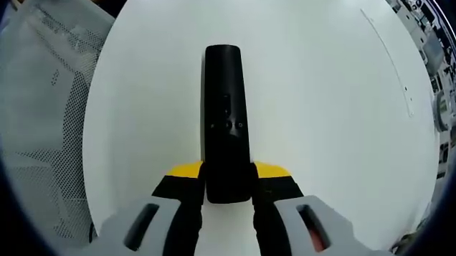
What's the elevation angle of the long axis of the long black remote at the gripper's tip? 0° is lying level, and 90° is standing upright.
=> 1 degree
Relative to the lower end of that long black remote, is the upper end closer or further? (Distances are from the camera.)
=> Further
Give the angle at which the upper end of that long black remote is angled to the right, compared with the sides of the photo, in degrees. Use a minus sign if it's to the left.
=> -3
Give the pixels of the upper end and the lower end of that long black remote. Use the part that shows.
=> (222, 45) and (230, 203)
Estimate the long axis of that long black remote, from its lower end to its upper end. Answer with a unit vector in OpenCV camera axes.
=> [-0.05, -0.98, 0.17]
